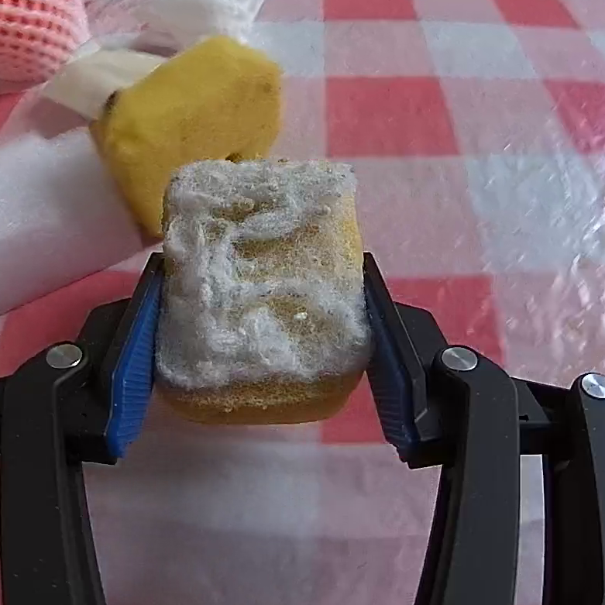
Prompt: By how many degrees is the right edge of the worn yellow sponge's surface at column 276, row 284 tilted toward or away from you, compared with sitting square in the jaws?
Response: Toward me by 3 degrees

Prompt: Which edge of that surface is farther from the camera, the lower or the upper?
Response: The upper edge

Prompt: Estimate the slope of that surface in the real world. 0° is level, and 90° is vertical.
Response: 8 degrees

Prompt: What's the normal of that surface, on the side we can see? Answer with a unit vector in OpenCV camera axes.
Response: x=0.03, y=-0.35, z=-0.94

